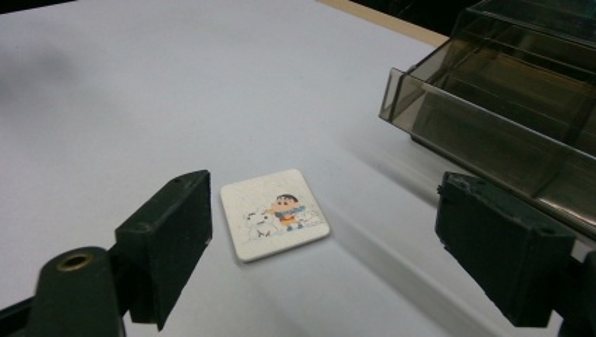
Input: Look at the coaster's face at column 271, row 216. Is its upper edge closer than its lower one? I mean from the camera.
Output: No
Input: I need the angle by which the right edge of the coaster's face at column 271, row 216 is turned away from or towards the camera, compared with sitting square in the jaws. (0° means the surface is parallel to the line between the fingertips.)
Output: 2° away
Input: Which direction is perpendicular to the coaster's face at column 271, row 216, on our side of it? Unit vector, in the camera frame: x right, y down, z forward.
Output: (0.05, -0.70, -0.71)
